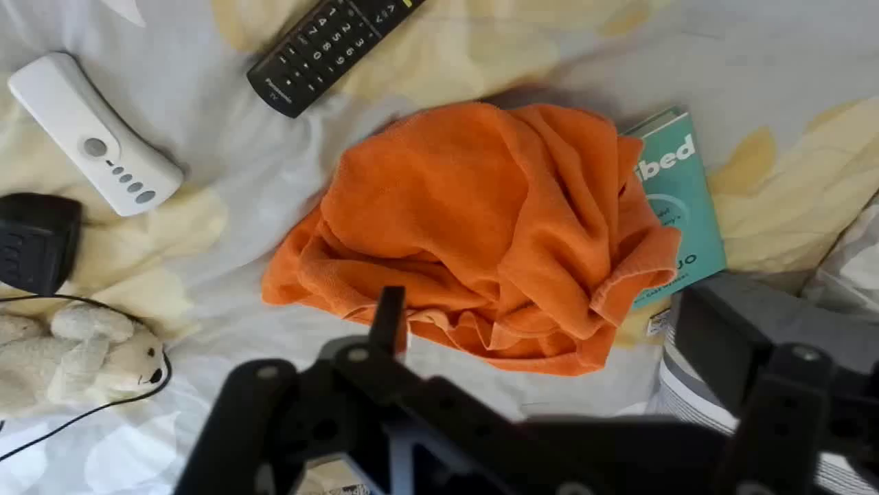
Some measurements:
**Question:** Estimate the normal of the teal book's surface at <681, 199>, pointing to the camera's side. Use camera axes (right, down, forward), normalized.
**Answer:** (0.19, 0.56, -0.81)

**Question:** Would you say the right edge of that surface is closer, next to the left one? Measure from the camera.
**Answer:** nope

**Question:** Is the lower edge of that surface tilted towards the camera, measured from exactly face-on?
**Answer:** nope

